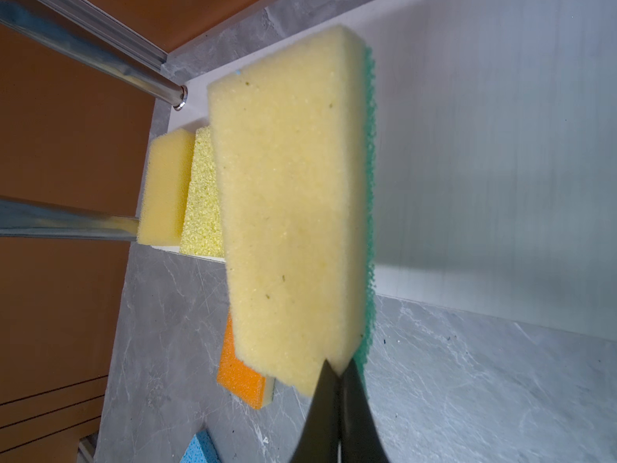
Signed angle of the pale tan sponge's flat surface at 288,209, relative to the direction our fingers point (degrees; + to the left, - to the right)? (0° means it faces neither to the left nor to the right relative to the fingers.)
36
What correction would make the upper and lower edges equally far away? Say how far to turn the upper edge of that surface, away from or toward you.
Turn it away from me by 7°
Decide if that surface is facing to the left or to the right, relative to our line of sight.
Left
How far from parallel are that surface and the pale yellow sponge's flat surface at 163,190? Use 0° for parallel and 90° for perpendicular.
16°
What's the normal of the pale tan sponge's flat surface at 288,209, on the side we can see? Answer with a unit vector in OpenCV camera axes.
[-0.65, 0.14, -0.74]
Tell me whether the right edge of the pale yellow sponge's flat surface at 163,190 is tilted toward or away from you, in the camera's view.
Toward
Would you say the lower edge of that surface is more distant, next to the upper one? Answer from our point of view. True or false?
False
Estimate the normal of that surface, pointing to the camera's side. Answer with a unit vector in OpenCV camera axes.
[-0.58, -0.11, -0.81]
